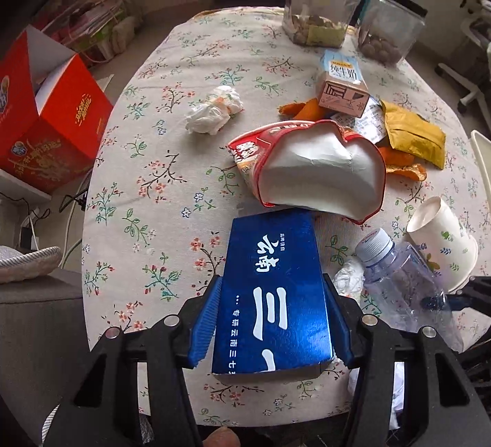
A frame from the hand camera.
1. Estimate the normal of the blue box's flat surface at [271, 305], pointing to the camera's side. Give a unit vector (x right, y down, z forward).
(-0.28, -0.76, -0.59)
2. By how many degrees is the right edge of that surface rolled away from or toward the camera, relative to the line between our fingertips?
12° toward the camera
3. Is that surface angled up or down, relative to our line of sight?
up
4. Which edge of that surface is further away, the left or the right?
the left edge
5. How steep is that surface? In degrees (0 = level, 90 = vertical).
42°
